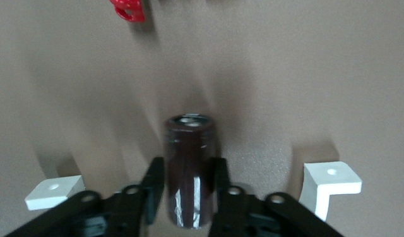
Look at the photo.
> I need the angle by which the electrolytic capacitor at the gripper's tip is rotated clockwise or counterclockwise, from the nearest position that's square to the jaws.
2° CW
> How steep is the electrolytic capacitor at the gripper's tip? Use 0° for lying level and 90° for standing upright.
6°
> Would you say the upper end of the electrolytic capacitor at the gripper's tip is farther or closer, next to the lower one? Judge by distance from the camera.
closer
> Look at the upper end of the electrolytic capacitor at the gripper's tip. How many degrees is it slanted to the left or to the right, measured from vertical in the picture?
1° right
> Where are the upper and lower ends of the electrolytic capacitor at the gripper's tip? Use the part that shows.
column 191, row 114 and column 190, row 228
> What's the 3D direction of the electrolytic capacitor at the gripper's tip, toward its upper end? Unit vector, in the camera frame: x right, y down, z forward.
(0.02, -0.97, -0.23)
